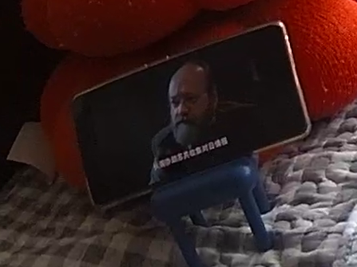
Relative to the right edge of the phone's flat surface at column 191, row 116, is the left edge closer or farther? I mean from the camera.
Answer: farther
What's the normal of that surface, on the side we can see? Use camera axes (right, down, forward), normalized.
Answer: [-0.30, -0.09, -0.95]
